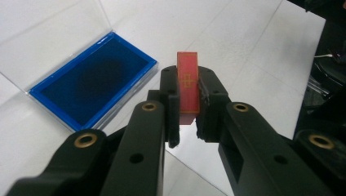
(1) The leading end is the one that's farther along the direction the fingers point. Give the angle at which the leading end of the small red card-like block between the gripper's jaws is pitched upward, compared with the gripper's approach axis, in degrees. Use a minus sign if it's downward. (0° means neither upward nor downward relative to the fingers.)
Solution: 59
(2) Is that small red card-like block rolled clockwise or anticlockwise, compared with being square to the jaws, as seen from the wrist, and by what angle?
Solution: 2° anticlockwise
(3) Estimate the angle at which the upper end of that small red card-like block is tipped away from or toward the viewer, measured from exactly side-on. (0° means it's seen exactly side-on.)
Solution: 18° away
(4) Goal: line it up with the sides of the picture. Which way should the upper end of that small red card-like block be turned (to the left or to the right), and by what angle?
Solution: Turn it 3° right
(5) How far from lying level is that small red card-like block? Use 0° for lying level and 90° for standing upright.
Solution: 13°
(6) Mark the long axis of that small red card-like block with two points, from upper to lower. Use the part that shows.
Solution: <186, 51> and <190, 124>
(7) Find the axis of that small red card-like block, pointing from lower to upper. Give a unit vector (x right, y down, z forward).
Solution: x=-0.03, y=-0.97, z=0.24
